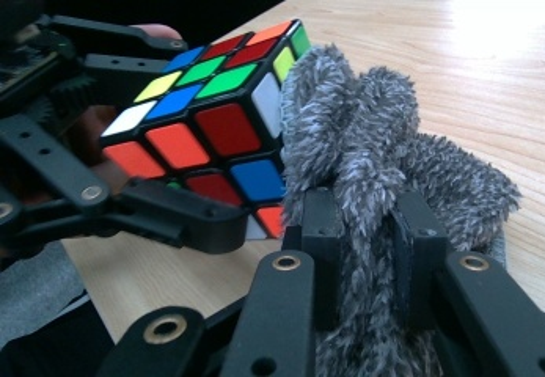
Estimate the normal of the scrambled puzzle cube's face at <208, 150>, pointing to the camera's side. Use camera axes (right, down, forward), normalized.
(-0.25, 0.69, -0.68)
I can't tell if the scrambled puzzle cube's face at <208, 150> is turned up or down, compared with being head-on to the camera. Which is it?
down
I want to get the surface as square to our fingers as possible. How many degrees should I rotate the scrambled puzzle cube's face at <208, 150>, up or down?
turn it up by 26 deg
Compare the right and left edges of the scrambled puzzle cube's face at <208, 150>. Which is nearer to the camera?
the right edge
